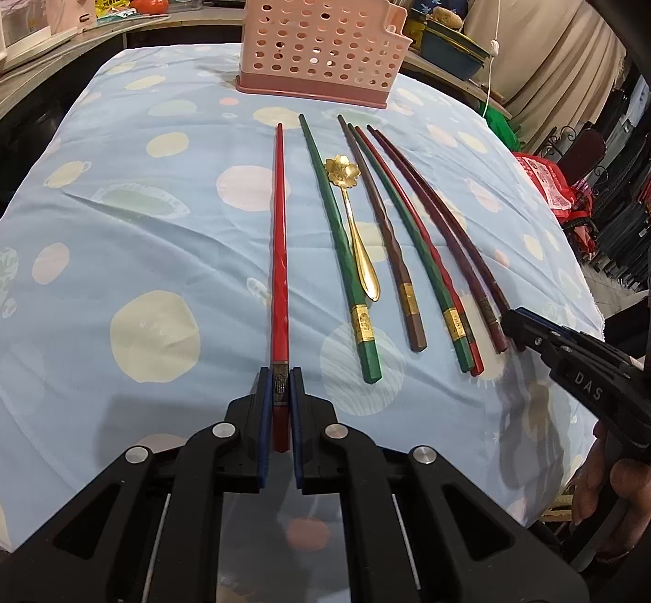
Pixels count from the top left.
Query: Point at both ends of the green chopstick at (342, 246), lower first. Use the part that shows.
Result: (373, 383) and (300, 114)
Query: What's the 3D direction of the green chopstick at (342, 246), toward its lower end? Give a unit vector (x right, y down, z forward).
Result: (0.17, 0.90, -0.40)
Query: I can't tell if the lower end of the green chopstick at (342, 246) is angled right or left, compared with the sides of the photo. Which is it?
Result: Right
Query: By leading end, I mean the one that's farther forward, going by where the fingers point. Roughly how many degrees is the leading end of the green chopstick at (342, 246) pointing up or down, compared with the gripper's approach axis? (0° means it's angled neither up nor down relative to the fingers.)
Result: Up by 49°
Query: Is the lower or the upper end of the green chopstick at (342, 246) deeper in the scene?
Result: The upper end
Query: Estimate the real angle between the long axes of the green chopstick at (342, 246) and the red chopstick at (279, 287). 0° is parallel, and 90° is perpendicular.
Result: 6°
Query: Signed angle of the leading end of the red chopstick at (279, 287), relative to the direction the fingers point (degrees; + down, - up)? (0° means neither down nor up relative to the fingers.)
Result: -48
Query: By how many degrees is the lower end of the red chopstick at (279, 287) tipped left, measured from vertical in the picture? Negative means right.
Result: 0
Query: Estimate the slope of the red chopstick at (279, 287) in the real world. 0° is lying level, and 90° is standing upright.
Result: 1°
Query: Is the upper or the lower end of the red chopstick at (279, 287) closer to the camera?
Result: The lower end
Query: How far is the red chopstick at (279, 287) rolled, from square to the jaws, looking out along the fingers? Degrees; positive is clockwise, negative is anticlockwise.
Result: 0
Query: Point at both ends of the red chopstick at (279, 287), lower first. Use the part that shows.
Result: (280, 452) and (279, 124)
